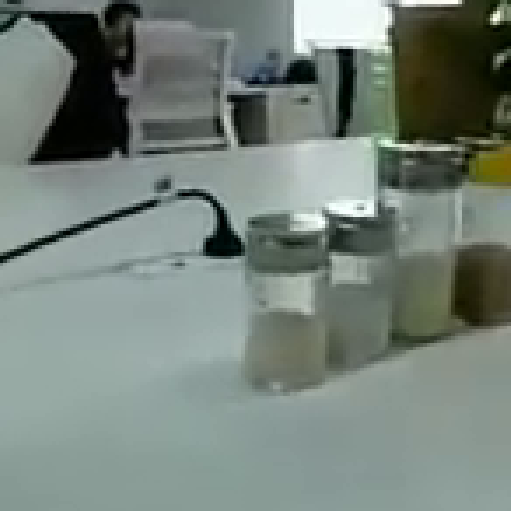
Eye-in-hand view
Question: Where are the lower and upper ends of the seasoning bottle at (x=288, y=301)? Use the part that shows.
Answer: (x=288, y=389) and (x=287, y=212)

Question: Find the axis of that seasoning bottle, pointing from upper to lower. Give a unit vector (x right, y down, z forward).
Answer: x=0.02, y=0.96, z=0.27

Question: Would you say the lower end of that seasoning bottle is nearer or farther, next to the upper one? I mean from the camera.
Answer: Farther.

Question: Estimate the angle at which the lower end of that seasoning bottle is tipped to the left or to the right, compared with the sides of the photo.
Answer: 0 deg.

